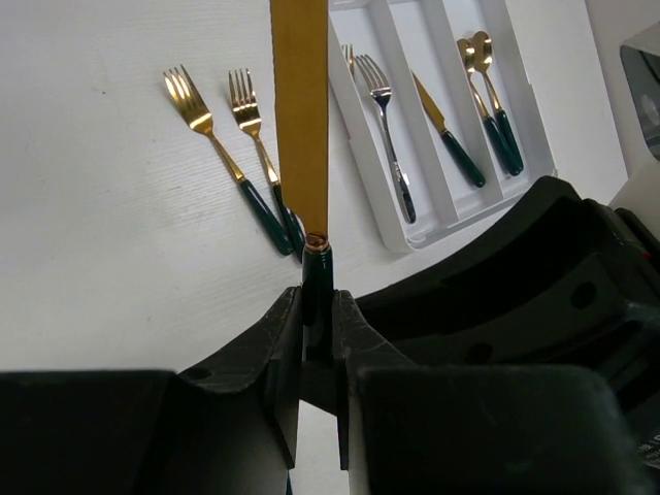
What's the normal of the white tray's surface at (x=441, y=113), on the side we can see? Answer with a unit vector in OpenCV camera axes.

x=0.44, y=-0.05, z=-0.90

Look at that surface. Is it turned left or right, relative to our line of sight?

right

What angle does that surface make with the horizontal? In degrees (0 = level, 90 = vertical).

1 deg

